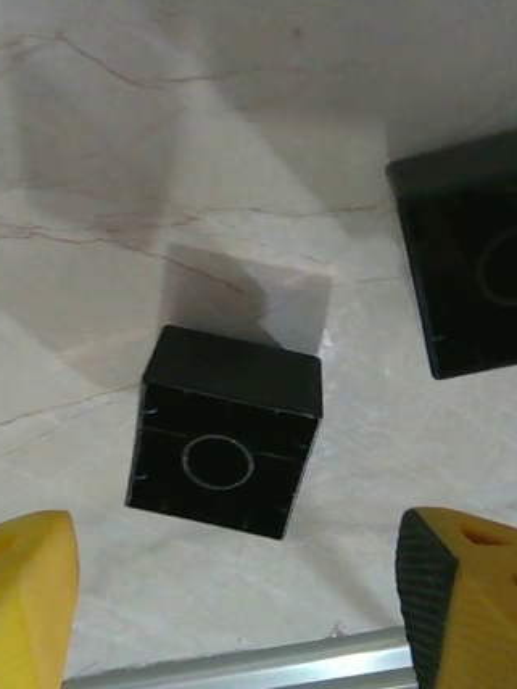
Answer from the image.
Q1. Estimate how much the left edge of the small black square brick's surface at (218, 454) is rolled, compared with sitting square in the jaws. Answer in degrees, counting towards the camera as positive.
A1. -6

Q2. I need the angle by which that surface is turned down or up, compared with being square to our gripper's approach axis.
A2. Down by 1 deg

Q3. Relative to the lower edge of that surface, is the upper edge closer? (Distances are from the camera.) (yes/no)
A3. Yes

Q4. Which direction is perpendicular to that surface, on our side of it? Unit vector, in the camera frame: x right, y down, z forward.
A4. [-0.06, 0.51, -0.86]

